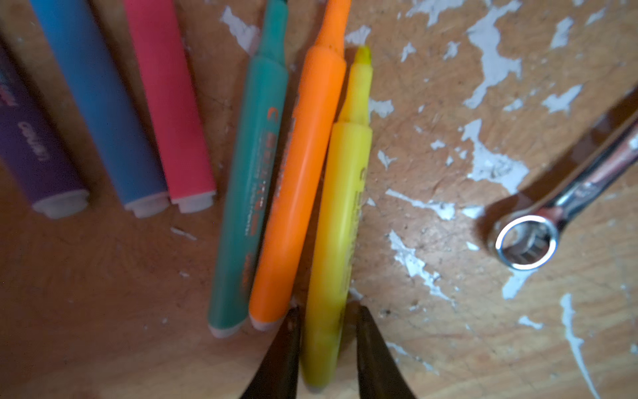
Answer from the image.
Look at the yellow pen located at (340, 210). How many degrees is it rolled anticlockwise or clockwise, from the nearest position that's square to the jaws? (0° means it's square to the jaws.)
10 degrees clockwise.

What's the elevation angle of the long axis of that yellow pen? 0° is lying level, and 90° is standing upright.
3 degrees.

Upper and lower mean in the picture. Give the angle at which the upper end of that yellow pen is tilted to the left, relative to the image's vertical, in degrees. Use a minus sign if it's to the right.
-9

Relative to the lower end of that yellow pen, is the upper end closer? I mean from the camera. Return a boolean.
True

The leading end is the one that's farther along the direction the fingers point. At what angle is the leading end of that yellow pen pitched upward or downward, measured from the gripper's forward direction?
67 degrees up.

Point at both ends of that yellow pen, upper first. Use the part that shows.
(365, 46) and (314, 390)

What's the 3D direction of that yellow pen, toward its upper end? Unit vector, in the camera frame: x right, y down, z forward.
[0.15, -0.98, -0.09]

